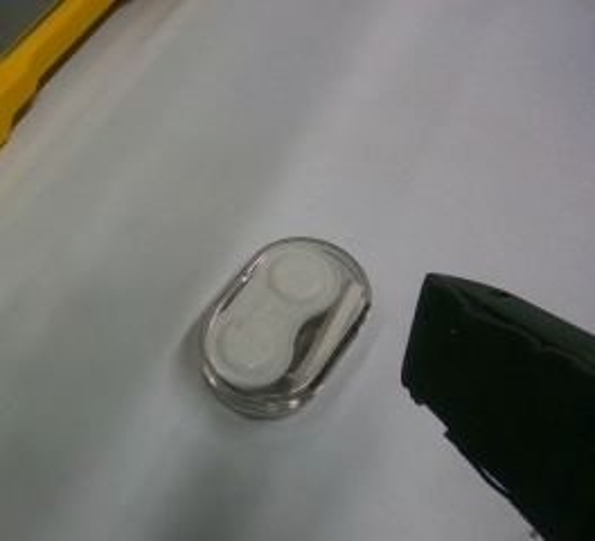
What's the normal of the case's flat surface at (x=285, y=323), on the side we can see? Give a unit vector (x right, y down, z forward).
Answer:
x=0.22, y=-0.45, z=-0.87
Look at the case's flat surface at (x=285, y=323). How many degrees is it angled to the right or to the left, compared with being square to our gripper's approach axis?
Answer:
Left by 8 deg.
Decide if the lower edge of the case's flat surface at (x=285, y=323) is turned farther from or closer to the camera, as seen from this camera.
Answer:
Closer.
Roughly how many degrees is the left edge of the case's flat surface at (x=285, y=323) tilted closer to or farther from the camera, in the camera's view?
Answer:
Closer by 12 deg.
